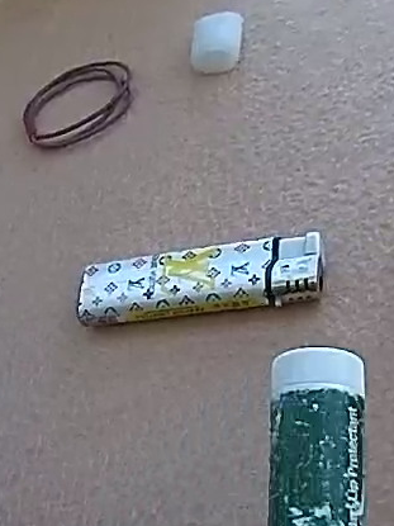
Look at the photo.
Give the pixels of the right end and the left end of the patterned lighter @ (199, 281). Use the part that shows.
(324, 265) and (75, 299)
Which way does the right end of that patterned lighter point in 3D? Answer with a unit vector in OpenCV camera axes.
(0.94, -0.13, -0.30)
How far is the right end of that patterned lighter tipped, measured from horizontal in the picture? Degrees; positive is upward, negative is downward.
8
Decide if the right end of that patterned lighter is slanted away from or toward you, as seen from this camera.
Toward
